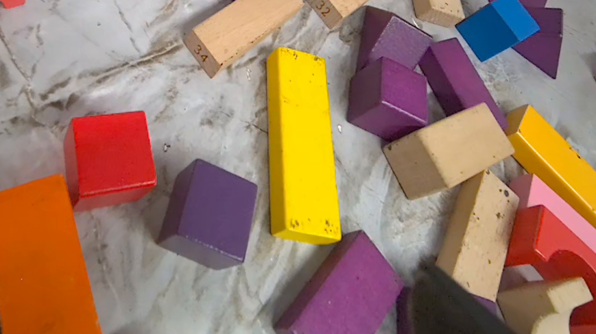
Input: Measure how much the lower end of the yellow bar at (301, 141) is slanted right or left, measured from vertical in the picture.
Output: 5 degrees right.
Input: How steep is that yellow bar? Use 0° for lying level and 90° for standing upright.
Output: 2 degrees.
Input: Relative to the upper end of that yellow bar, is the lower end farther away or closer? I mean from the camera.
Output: Closer.
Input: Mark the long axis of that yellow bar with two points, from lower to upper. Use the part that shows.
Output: (309, 245) and (293, 46)
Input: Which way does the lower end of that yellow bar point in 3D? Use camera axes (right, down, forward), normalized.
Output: [0.05, 0.97, -0.24]
